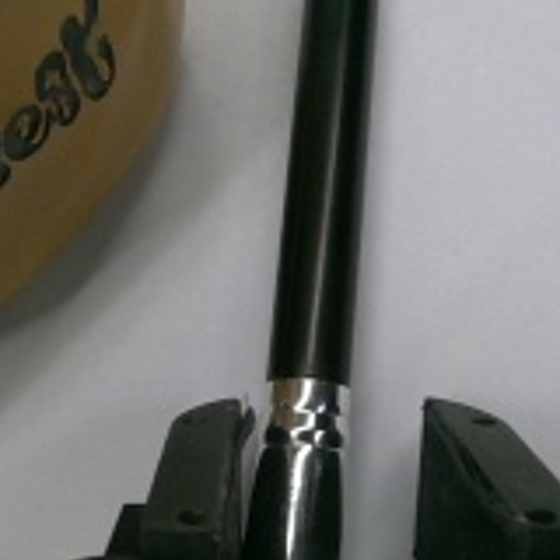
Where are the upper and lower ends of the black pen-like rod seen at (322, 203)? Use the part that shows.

(337, 0) and (309, 382)

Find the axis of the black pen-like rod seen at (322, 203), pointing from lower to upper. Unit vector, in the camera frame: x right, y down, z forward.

(0.08, -0.93, 0.35)

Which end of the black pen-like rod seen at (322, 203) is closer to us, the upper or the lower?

lower

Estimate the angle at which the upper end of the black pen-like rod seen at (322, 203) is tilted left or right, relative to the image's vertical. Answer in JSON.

{"direction": "right", "degrees": 4}

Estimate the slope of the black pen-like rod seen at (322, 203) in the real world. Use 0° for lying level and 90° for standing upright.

1 degree

